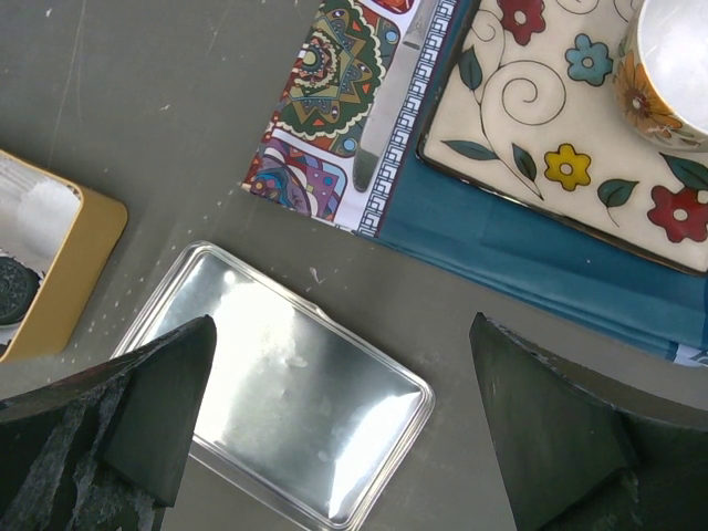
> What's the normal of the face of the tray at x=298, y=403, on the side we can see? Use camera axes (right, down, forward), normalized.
x=0.00, y=-0.09, z=-1.00
